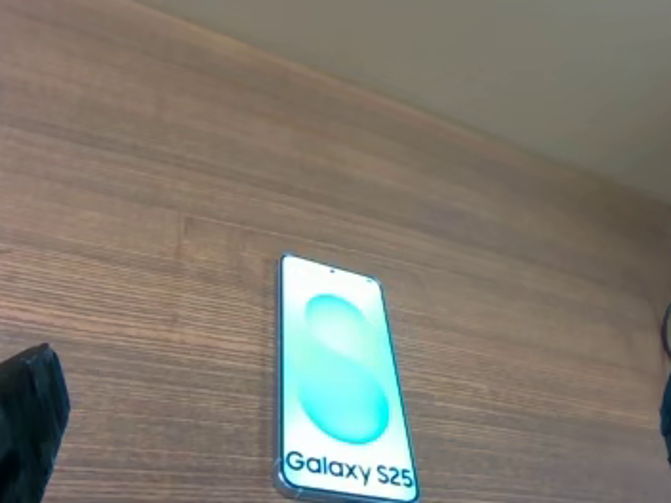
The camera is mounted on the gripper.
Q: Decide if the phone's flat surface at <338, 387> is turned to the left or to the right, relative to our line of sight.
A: right
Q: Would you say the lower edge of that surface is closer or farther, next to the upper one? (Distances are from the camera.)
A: closer
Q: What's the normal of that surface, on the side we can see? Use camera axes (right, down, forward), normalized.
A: x=0.42, y=-0.69, z=-0.59
